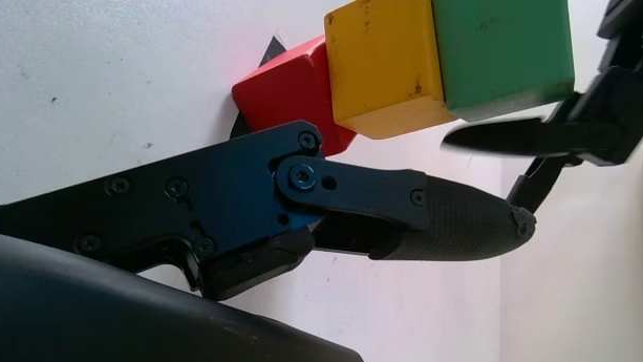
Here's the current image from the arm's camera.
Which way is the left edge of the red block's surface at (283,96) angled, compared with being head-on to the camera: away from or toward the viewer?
away from the viewer
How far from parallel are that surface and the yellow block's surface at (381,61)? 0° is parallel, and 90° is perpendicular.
35°
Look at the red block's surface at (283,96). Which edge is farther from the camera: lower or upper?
the lower edge
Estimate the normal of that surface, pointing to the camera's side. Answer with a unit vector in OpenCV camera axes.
[-0.41, 0.46, -0.79]
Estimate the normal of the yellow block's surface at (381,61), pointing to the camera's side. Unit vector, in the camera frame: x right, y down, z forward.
[-0.49, -0.12, -0.86]
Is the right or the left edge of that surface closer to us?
the right edge
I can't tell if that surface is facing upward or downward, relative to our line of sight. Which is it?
upward
